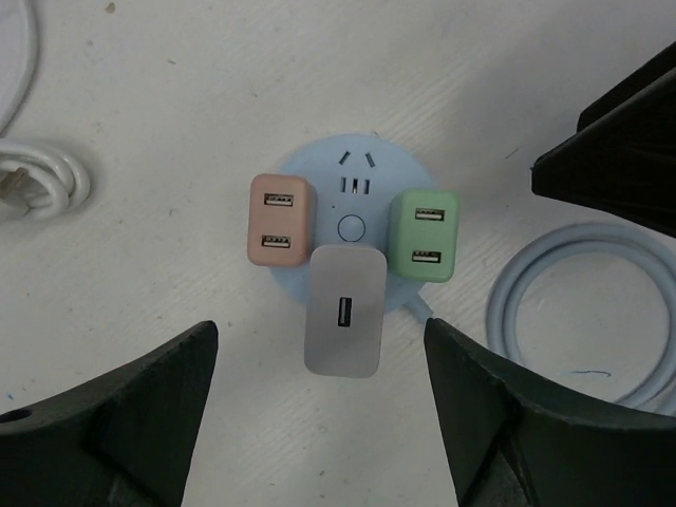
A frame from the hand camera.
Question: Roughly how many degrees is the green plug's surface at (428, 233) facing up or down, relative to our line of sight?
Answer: 1° down

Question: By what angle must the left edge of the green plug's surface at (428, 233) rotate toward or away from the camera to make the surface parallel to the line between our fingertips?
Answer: Turn it 3° toward the camera

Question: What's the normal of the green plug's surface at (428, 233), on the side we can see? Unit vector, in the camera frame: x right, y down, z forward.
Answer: x=-0.05, y=0.06, z=-1.00

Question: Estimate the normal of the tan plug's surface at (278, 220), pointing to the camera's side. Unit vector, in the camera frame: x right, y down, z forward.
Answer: x=-0.02, y=0.04, z=-1.00

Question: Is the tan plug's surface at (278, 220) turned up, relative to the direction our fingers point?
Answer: Yep

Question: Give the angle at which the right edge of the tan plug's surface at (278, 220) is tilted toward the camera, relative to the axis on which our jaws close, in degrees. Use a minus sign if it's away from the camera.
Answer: 1

